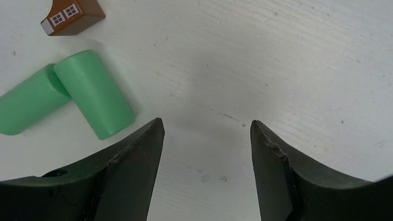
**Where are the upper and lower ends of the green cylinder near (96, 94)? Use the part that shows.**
(71, 55) and (119, 131)

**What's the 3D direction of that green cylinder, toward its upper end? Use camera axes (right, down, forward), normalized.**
(-0.49, -0.85, -0.19)

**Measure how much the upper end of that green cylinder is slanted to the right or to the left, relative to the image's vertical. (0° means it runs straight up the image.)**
32° left

